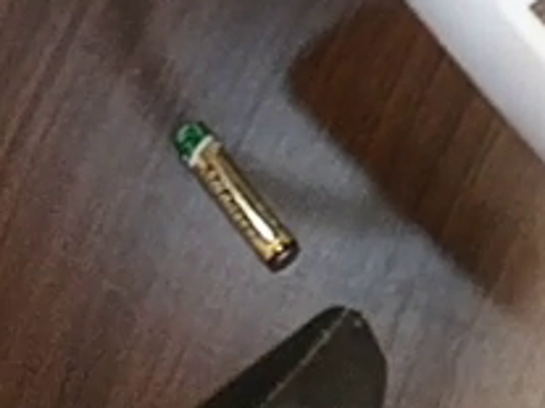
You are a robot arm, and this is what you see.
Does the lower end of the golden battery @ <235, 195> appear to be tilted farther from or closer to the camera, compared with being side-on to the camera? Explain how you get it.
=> Ends: lower <290, 263>; upper <182, 126>
Axis, upper to lower (right, down, forward): [0.63, 0.76, -0.19]
Result: closer to the camera
